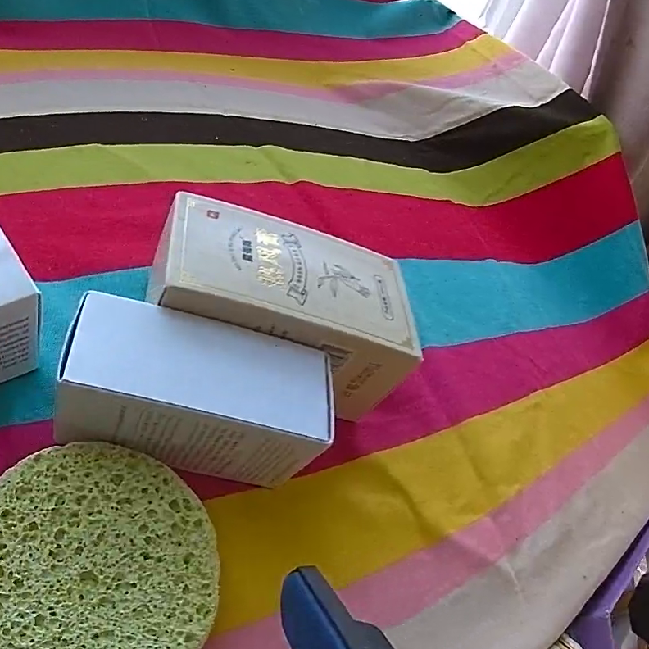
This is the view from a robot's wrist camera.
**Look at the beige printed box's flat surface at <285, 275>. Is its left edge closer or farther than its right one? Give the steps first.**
Normal (right, down, forward): x=0.46, y=-0.59, z=-0.66
Result: closer

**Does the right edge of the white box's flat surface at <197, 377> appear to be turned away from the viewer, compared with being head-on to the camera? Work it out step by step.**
Normal (right, down, forward): x=0.47, y=-0.58, z=-0.67
Result: yes

